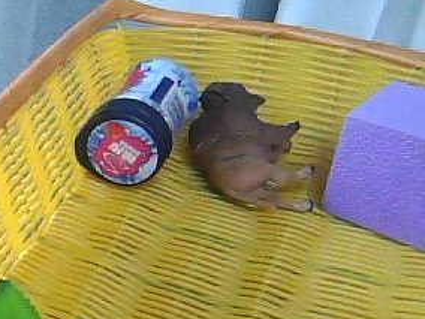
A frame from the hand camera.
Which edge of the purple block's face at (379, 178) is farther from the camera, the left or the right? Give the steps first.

Normal (right, down, forward): x=-0.49, y=0.36, z=-0.79
Result: the left edge

